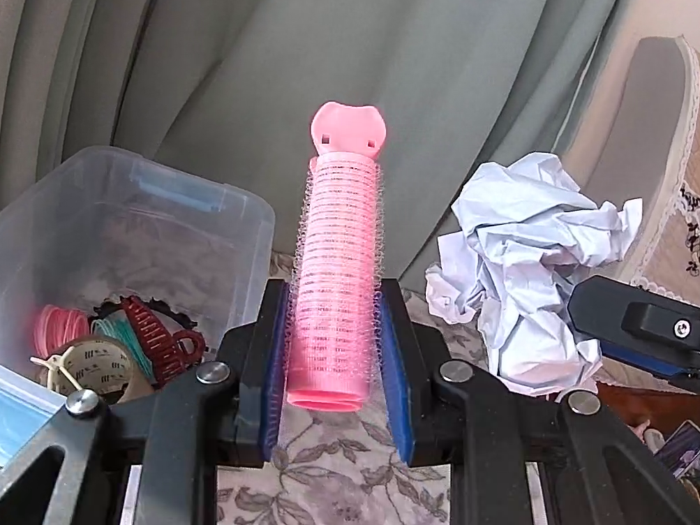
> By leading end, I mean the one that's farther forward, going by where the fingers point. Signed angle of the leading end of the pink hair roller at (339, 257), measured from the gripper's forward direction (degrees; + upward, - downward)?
35
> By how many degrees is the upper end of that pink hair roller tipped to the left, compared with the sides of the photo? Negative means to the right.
-5
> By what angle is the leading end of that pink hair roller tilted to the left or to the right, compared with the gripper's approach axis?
right by 6°
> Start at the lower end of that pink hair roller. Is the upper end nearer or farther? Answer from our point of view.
farther
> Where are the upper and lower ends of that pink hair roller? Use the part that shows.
(351, 103) and (326, 410)
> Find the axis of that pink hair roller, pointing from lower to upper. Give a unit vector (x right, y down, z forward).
(0.06, -0.87, 0.49)
